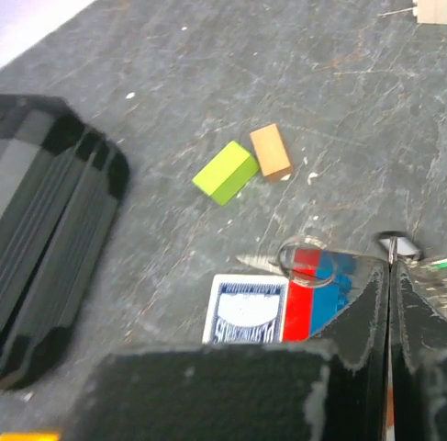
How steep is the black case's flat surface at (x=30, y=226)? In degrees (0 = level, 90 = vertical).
90 deg.

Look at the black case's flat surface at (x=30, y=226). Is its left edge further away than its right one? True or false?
False.

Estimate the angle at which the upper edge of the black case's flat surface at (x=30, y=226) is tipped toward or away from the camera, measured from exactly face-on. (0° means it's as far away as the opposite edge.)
5 deg toward.

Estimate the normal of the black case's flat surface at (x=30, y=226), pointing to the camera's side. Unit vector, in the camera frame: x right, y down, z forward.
[0.88, 0.05, -0.47]

